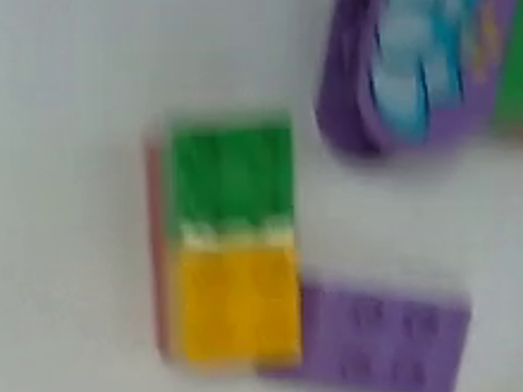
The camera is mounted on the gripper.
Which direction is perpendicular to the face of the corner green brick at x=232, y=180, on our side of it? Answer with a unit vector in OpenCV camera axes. x=0.31, y=-0.14, z=-0.94
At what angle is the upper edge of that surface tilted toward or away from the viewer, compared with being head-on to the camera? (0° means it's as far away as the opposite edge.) Away by 9°
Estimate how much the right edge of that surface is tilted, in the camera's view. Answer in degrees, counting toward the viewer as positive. -16
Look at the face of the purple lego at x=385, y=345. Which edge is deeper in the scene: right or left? Right
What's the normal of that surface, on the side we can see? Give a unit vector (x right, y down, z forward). x=0.29, y=-0.09, z=-0.95
